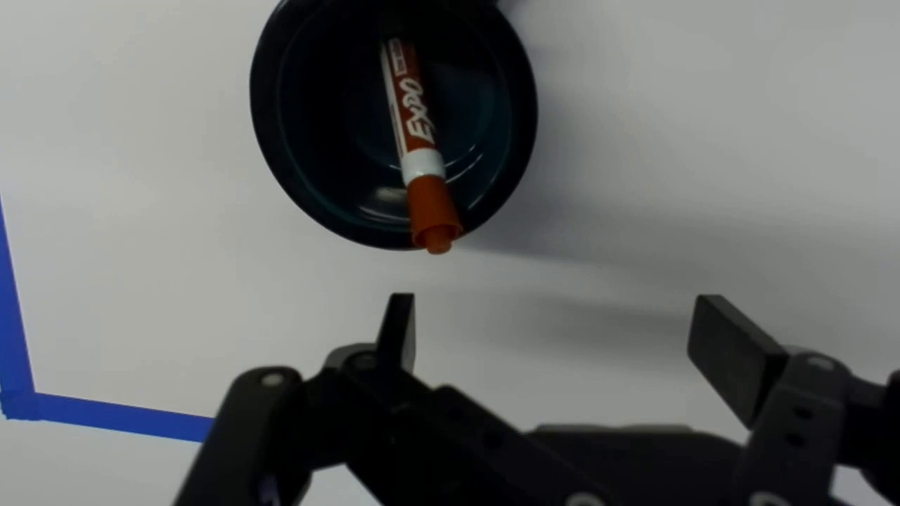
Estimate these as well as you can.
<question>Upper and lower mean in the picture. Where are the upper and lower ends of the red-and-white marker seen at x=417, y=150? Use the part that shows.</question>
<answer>x=392, y=37 and x=441, y=253</answer>
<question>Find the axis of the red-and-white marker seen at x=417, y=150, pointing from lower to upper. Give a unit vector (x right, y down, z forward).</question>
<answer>(-0.21, -0.88, 0.42)</answer>
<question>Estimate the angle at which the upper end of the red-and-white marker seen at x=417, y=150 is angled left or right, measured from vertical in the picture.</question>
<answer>Left by 13°.</answer>
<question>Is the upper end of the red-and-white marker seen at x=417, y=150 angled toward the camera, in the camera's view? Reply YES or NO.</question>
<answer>NO</answer>
